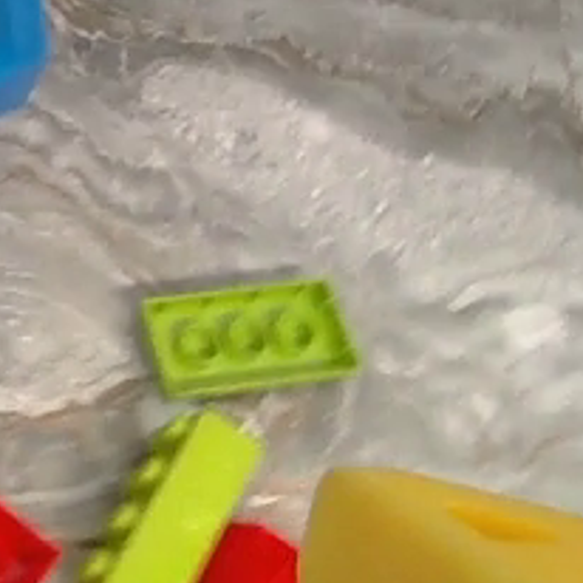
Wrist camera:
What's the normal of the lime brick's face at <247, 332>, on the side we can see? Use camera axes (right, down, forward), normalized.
[0.41, -0.35, -0.84]
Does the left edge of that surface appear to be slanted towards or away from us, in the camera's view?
Towards us
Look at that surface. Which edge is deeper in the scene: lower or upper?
The upper edge
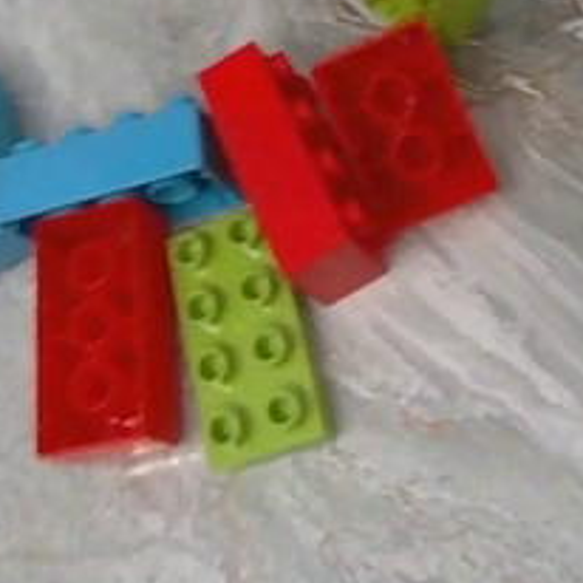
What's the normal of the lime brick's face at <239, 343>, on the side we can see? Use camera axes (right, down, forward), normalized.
[-0.35, -0.24, -0.90]
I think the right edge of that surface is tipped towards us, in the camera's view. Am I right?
Yes
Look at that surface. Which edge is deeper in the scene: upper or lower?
The upper edge
